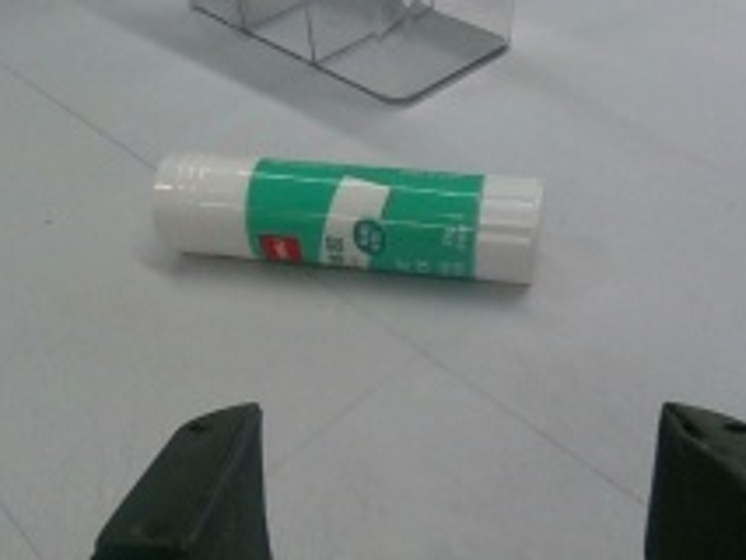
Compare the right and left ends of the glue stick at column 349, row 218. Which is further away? the left end
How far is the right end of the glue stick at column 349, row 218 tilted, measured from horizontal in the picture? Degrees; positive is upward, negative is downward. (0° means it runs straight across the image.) -5
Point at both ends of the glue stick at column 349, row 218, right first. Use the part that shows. column 536, row 235 and column 156, row 201
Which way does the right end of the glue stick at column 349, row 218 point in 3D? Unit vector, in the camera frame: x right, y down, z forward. x=0.98, y=0.10, z=-0.20
